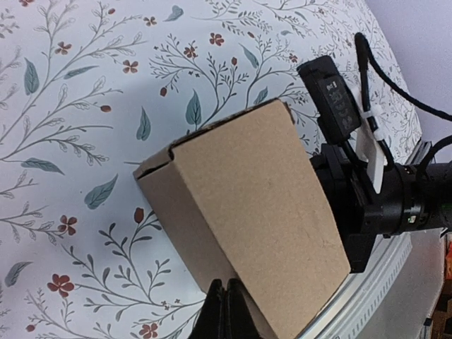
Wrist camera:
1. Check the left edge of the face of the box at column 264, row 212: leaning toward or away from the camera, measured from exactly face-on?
toward
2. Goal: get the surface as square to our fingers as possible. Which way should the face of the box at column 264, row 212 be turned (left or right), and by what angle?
turn it 29 degrees left
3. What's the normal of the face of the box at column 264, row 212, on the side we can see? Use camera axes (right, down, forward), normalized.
x=0.43, y=-0.11, z=-0.89
